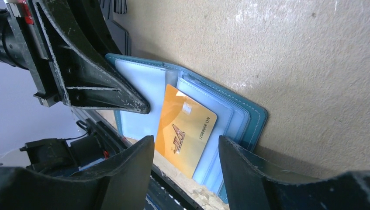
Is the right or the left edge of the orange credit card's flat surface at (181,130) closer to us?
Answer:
the right edge
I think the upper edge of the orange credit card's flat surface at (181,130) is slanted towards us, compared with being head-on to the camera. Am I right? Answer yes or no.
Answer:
yes
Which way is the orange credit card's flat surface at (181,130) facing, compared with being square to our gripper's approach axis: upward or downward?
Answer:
upward
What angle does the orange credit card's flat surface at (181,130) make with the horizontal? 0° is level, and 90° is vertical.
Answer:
9°
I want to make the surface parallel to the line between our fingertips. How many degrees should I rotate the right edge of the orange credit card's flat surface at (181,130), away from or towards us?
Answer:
turn it away from us by 39°
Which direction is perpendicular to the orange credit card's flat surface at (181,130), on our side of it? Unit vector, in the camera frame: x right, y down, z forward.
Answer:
[-0.64, 0.27, -0.72]
